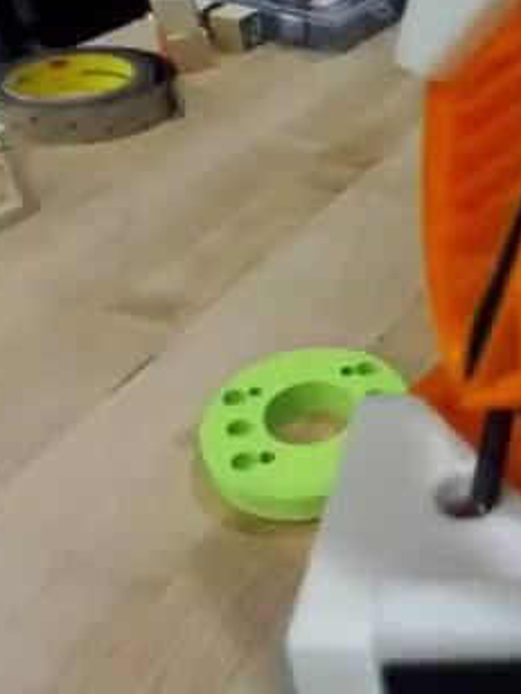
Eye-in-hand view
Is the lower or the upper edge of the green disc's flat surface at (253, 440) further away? The upper edge.
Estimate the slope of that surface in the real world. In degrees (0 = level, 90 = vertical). 1 deg.
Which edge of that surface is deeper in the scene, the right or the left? The left edge.
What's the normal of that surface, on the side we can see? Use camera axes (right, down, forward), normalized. [-0.15, -0.74, -0.65]
